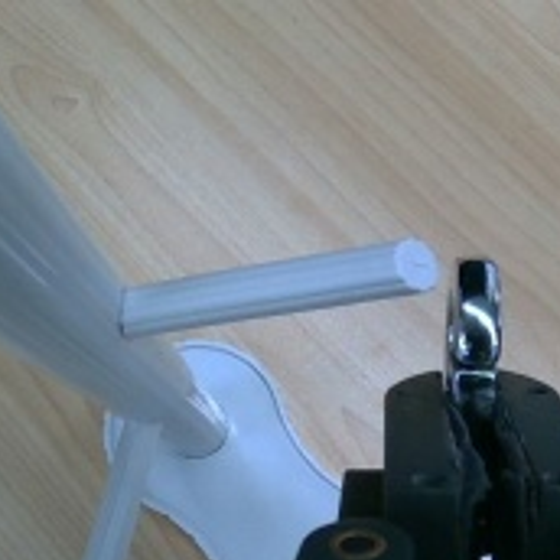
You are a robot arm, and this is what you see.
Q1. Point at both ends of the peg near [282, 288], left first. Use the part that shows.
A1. [119, 317] and [437, 261]

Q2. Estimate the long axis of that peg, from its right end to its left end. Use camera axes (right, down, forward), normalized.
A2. (-0.80, 0.15, 0.58)

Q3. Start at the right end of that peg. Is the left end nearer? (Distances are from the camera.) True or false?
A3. false

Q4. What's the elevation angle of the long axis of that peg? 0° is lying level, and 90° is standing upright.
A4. 33°

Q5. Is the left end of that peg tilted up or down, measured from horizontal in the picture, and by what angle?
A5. 10° down

